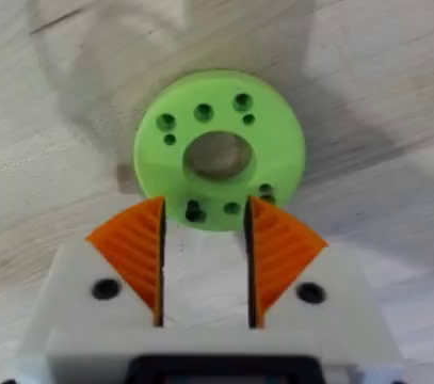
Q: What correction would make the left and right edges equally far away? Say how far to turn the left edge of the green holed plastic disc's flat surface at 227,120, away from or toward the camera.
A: Turn it 2 deg away from the camera.
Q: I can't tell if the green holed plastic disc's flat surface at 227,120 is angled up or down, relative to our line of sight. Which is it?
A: Down.
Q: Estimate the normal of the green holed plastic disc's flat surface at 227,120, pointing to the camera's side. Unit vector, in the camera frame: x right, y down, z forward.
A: x=0.00, y=0.51, z=-0.86
